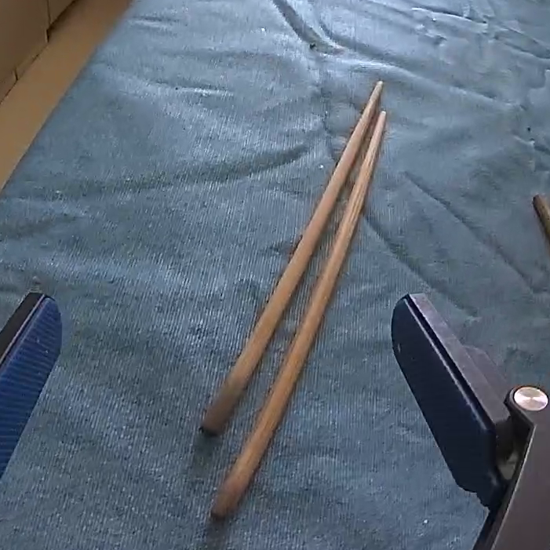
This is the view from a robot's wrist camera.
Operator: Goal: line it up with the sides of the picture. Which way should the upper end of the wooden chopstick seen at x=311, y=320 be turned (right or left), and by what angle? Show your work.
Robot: Ends: upper x=385, y=112; lower x=219, y=519
Result: Turn it left by 22 deg.
